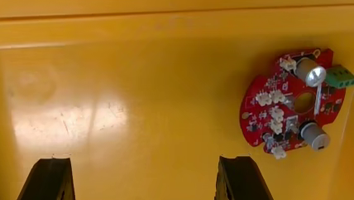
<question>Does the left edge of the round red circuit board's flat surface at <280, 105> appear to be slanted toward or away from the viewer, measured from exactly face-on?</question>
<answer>Toward</answer>
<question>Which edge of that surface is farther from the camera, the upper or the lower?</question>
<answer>Lower</answer>
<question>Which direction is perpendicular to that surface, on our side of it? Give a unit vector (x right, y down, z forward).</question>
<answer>(0.29, 0.56, -0.78)</answer>
